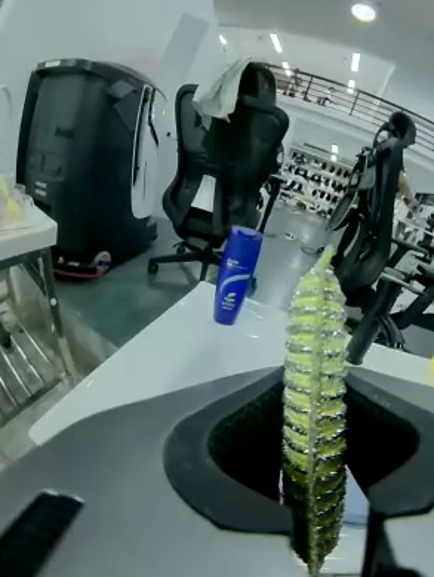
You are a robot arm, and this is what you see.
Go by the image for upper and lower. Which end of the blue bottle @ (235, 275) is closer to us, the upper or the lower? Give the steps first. Ends: upper (249, 228); lower (223, 324)
Axis, lower to upper (right, down, forward): [0.18, -0.82, -0.54]
Result: the upper end
